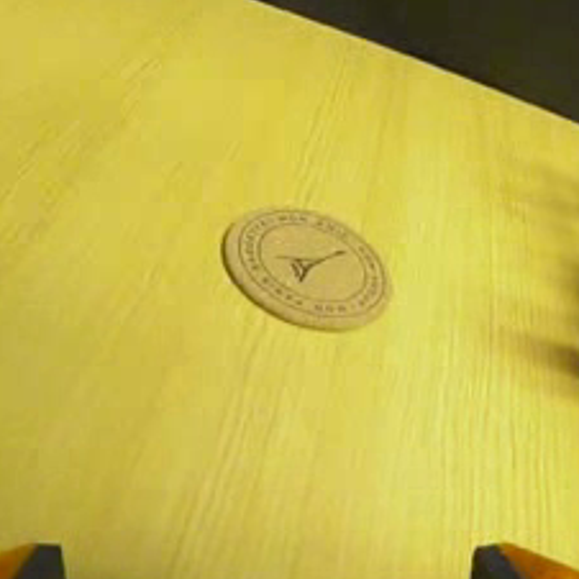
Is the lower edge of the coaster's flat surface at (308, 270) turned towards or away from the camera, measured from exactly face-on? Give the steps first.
Normal (right, down, forward): [0.33, -0.67, -0.67]
Result: towards
